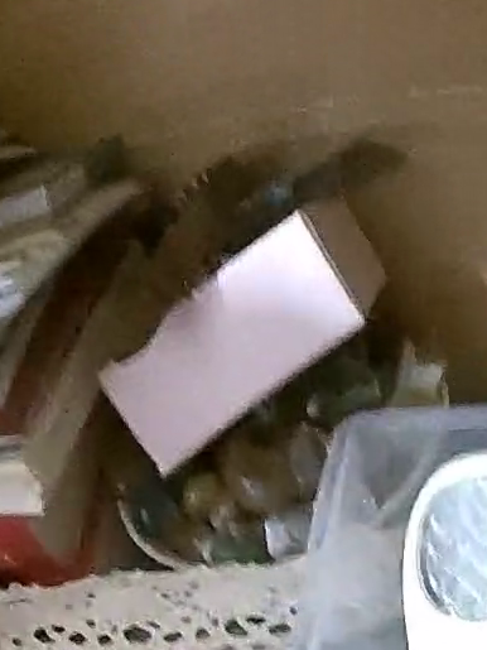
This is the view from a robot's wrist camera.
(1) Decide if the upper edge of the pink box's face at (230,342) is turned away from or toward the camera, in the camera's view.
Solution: toward
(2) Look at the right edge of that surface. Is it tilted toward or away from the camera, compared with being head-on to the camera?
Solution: toward
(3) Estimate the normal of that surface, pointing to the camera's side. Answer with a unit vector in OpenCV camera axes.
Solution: [-0.19, 0.29, -0.94]
